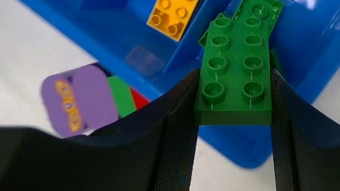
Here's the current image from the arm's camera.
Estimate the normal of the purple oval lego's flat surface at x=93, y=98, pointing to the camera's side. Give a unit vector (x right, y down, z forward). x=-0.44, y=0.30, z=-0.85
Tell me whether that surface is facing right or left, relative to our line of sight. Left
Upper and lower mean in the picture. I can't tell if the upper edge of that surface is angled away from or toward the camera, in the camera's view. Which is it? Toward the camera
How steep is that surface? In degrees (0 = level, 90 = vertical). 0 degrees
